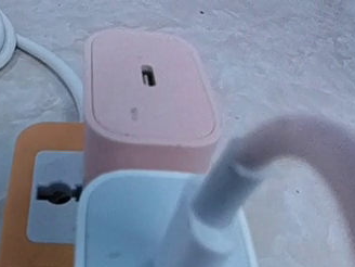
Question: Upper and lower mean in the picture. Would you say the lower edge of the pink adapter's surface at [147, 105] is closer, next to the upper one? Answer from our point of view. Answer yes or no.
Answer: Yes

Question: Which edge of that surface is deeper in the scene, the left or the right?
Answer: The right edge

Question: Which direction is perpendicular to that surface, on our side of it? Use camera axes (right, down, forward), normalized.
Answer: x=0.17, y=-0.71, z=-0.69

